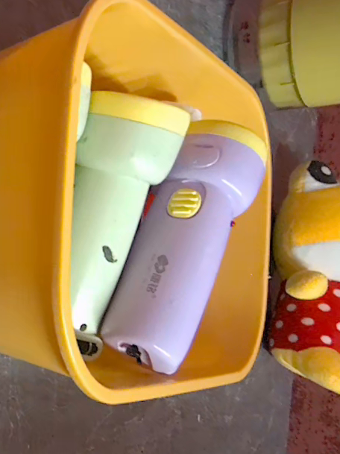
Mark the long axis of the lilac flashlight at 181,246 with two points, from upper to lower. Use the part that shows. 233,123 and 133,360
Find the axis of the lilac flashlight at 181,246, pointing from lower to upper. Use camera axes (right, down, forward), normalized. x=0.31, y=-0.82, z=0.48
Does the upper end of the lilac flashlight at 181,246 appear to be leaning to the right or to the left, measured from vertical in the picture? Right
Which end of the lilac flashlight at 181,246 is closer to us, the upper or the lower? Lower
